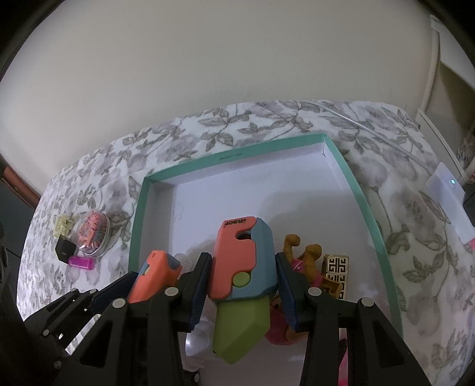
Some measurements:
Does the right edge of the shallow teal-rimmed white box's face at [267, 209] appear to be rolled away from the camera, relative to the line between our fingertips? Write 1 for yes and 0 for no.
0
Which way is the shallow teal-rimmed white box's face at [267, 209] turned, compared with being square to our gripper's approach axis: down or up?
Up
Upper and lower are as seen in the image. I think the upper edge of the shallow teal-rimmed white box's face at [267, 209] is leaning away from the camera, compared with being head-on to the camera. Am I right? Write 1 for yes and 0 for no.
1
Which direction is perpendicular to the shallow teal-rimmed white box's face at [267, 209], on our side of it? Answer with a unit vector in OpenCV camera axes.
x=-0.22, y=-0.55, z=-0.81
